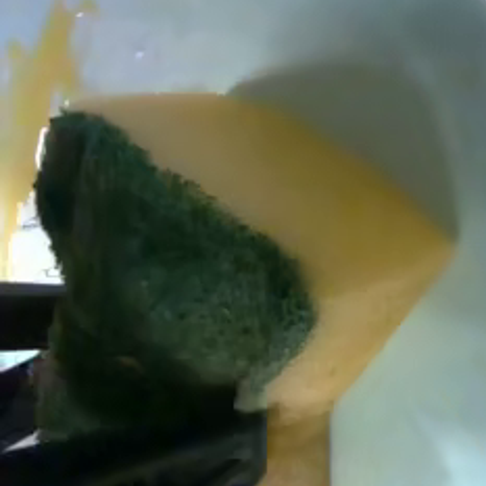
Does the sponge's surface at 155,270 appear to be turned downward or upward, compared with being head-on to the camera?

down

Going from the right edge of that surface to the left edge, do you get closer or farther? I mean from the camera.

farther

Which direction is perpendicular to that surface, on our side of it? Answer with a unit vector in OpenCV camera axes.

x=-0.68, y=0.23, z=-0.70

